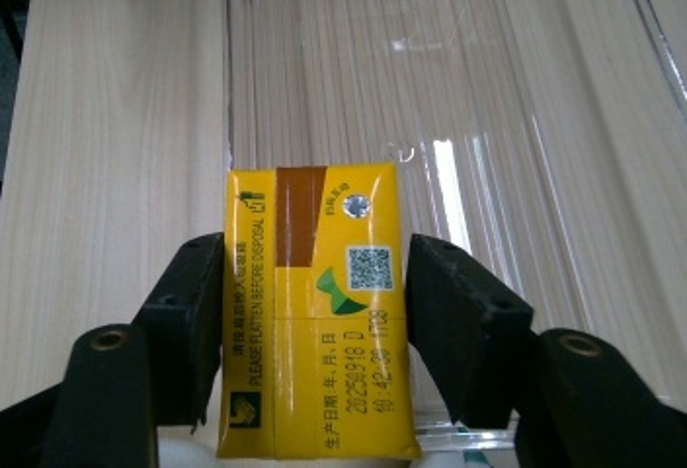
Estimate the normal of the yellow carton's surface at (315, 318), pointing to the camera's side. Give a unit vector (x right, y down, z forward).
x=0.07, y=-0.30, z=-0.95
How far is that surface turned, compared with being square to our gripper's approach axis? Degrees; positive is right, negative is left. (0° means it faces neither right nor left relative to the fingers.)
-6
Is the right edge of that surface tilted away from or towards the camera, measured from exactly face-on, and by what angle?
0°
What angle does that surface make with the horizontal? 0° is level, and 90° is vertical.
1°
